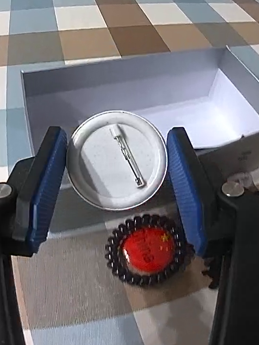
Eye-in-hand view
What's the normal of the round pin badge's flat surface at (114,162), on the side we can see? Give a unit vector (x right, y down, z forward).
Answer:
(0.09, -0.06, -0.99)
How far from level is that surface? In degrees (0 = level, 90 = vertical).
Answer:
28°.
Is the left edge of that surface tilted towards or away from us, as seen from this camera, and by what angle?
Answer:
3° towards.
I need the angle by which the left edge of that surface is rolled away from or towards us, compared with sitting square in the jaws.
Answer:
2° towards.
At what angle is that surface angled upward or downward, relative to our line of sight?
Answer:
5° up.
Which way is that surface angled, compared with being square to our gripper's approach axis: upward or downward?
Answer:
Up.
